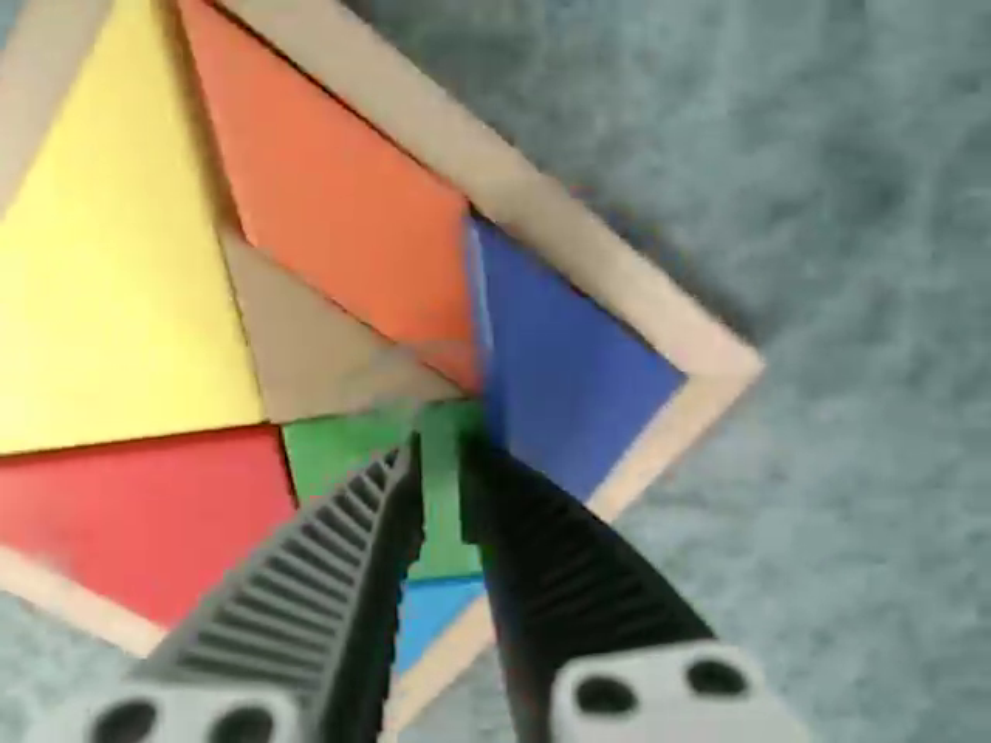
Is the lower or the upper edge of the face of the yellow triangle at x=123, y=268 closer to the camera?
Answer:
Upper.
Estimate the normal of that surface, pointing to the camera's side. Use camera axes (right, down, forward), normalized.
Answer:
x=0.01, y=0.44, z=-0.90
